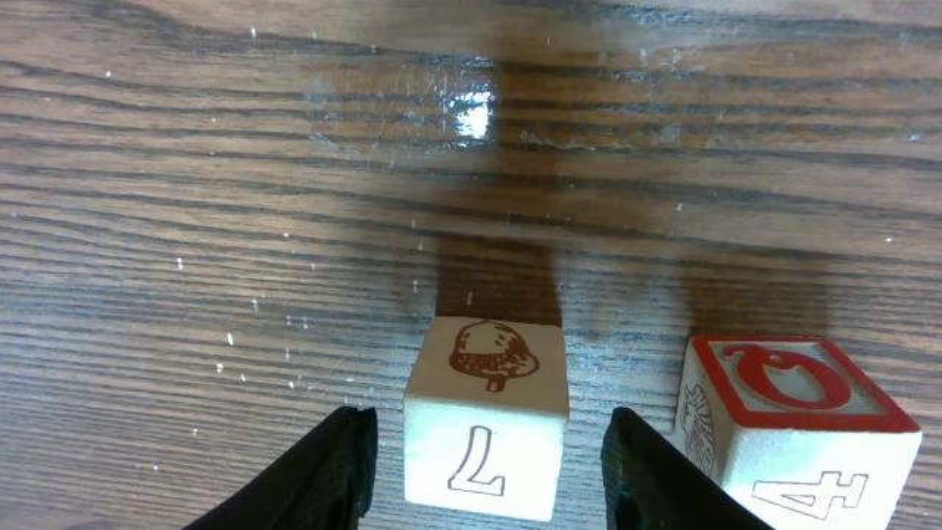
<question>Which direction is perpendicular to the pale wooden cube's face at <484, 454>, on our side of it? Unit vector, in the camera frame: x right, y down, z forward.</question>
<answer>[-0.13, 0.31, -0.94]</answer>
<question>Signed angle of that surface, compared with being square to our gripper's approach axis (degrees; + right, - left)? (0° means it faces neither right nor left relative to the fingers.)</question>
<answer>-7</answer>
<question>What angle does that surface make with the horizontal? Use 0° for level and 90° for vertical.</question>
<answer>5 deg</answer>
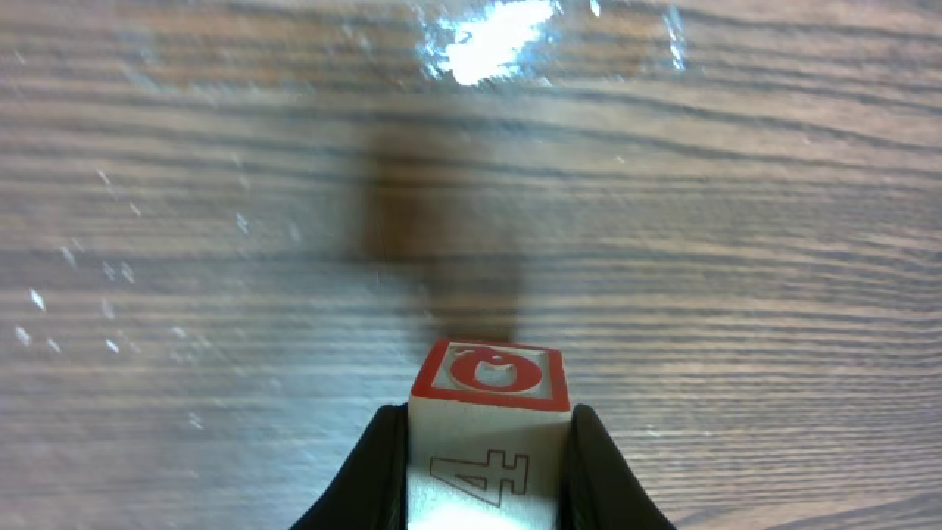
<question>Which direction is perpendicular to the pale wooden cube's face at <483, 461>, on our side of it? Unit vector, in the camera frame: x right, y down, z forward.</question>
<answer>[-0.04, 0.12, -0.99]</answer>
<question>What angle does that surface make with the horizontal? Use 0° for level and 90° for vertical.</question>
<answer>12 deg</answer>
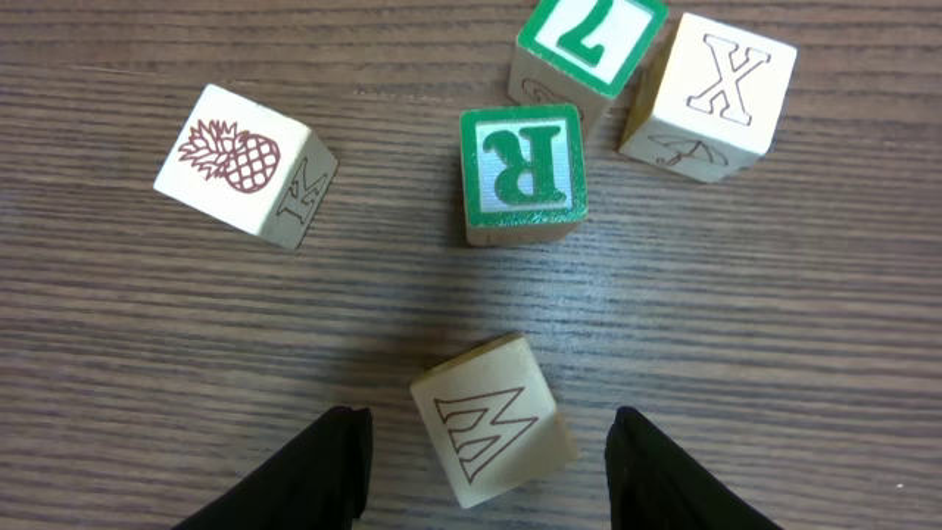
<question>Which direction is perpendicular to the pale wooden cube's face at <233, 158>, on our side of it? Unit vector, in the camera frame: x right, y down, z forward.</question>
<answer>[0.00, -0.10, -0.99]</answer>
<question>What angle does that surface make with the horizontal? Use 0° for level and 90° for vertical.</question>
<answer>1 deg</answer>
